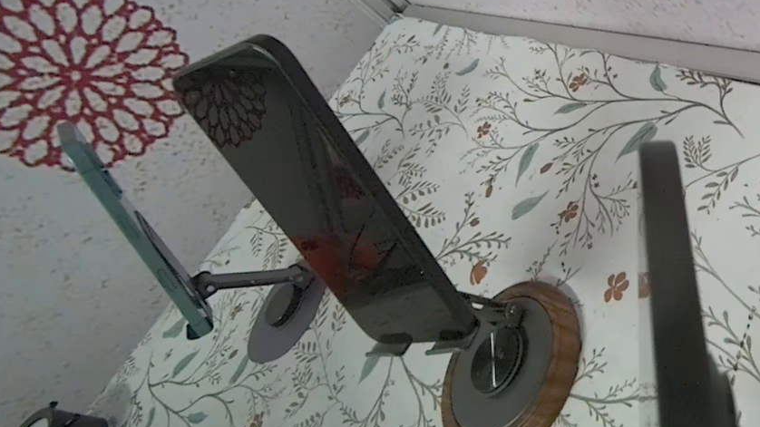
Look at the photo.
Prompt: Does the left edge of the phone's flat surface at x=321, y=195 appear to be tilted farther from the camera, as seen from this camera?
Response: yep

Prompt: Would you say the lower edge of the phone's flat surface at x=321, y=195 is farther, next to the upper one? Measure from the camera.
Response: yep

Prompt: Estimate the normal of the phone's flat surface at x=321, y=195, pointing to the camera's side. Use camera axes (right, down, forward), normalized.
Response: (-0.60, 0.60, -0.52)

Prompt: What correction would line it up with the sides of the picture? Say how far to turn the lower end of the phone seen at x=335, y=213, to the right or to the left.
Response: turn it 37° left

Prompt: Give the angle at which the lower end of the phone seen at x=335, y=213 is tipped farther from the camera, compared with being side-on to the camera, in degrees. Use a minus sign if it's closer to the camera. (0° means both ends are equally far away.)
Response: 15

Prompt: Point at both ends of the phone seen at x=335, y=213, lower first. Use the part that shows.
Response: x=442, y=355 and x=215, y=52

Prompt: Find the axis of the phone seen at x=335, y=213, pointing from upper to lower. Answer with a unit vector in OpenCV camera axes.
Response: (0.55, 0.79, 0.28)

